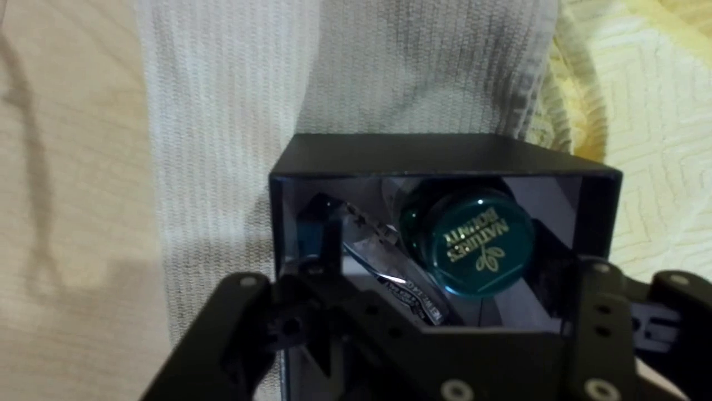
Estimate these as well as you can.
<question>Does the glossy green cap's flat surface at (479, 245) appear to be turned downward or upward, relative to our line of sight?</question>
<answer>down</answer>
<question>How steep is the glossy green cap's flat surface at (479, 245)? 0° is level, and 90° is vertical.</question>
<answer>9°</answer>
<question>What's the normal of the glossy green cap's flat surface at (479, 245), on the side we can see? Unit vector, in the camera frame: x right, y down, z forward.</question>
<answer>x=0.04, y=0.16, z=-0.99</answer>
